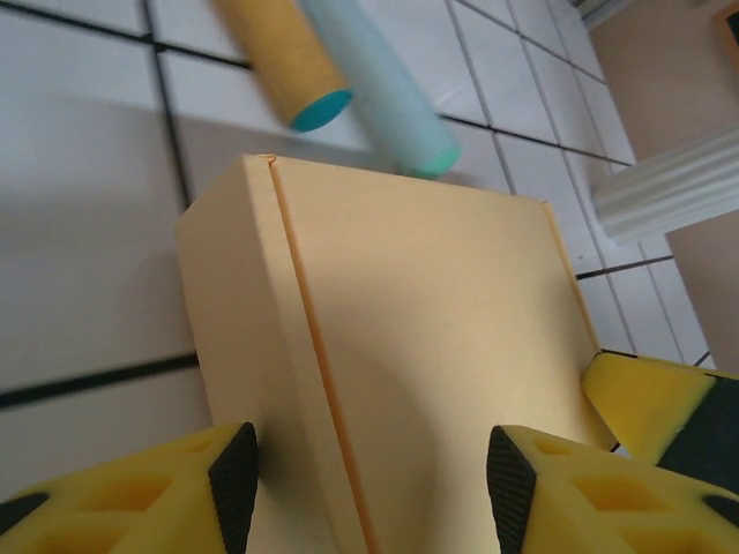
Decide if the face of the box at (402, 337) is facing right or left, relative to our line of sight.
Right.
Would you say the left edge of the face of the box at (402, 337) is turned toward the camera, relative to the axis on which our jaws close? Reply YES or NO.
YES
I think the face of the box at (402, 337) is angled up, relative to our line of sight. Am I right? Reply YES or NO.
YES
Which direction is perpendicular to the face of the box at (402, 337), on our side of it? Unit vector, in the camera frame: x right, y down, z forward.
(0.67, -0.31, -0.67)
